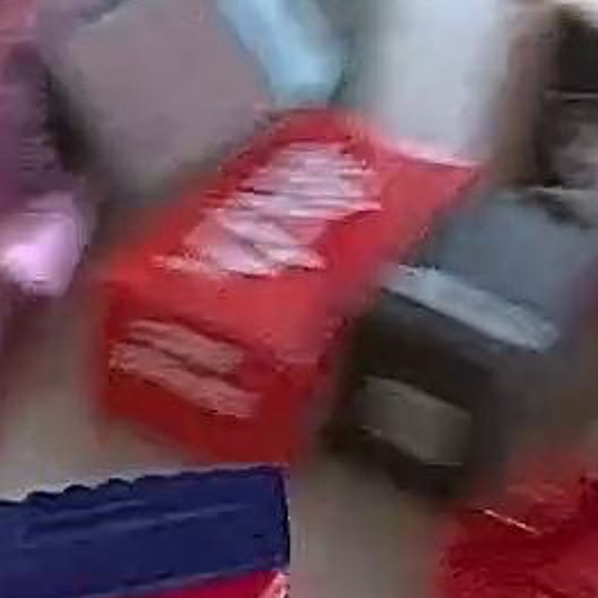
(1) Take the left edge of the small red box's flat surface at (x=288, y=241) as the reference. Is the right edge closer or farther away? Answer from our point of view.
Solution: farther away
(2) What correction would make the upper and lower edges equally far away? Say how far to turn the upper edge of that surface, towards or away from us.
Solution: turn it 56 degrees towards us
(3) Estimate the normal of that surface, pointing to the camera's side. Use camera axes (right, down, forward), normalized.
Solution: [0.17, -0.80, -0.58]
